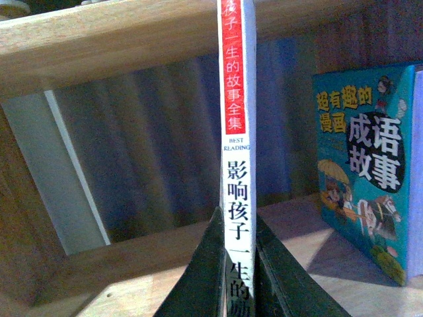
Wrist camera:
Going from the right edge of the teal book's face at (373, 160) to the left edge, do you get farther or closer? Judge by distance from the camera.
farther
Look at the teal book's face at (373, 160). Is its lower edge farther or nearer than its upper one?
farther
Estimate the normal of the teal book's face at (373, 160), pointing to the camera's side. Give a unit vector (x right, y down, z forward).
x=-0.96, y=0.24, z=-0.11
